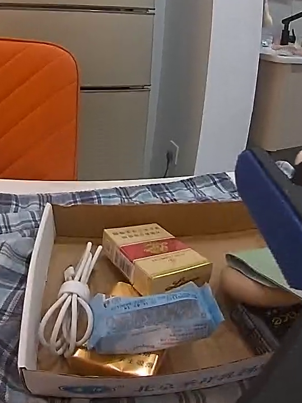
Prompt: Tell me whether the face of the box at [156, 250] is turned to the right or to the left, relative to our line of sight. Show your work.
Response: Normal (right, down, forward): x=0.13, y=-0.92, z=-0.37
Result: to the right

